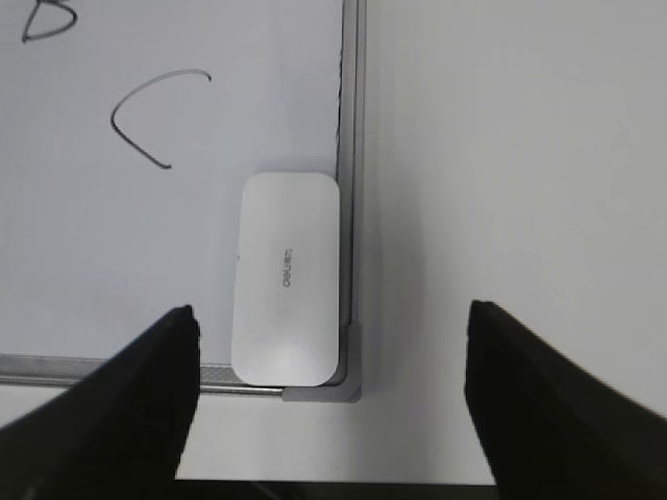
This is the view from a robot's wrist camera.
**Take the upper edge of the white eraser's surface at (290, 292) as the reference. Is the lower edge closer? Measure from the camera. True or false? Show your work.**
Normal (right, down, forward): x=0.02, y=-0.28, z=-0.96
Result: True

